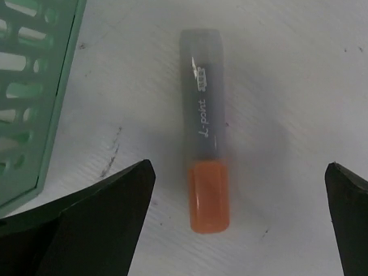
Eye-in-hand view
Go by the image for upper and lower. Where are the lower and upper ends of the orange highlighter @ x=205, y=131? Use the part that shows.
x=210, y=233 and x=200, y=29
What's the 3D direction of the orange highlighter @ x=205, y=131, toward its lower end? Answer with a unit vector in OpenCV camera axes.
(0.05, 1.00, 0.02)
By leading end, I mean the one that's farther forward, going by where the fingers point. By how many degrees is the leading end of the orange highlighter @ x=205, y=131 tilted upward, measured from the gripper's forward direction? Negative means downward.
40
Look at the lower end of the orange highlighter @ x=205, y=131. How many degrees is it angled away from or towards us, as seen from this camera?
0 degrees
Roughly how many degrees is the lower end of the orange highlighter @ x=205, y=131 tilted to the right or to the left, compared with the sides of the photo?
3 degrees right
